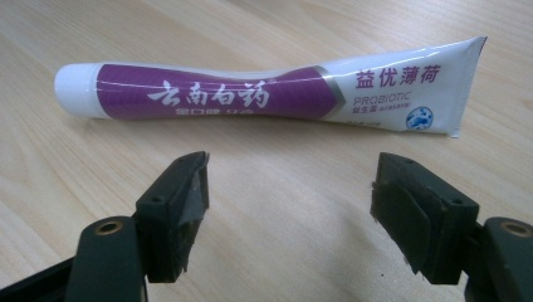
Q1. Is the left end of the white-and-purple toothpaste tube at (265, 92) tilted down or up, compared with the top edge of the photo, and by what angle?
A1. 0 degrees

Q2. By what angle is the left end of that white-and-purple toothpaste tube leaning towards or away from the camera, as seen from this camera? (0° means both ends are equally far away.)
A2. away by 2 degrees

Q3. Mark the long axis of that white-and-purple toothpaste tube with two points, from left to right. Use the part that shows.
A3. (56, 93) and (476, 93)

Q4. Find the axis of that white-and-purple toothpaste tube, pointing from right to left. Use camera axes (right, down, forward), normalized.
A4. x=-1.00, y=-0.01, z=0.02

